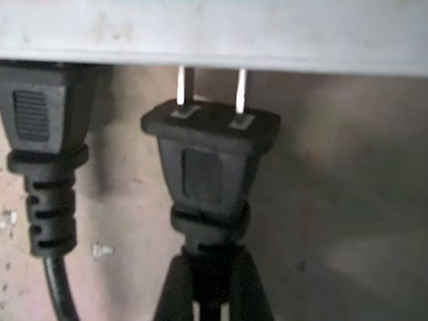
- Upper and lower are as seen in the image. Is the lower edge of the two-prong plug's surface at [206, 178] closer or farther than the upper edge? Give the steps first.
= Normal (right, down, forward): [-0.27, 0.37, -0.89]
Result: farther
